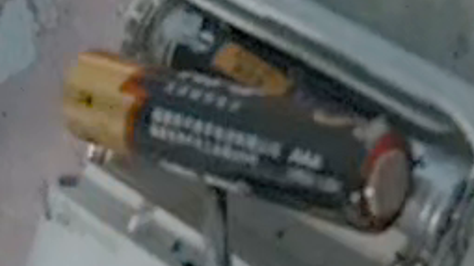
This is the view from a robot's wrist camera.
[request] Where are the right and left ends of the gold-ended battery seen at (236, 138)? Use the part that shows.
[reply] (409, 188) and (63, 89)
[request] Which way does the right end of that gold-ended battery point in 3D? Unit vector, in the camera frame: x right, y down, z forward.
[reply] (0.87, 0.23, -0.43)
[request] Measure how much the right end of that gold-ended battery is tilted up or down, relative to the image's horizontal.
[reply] 16° down
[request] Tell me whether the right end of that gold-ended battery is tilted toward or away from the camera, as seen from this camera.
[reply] toward
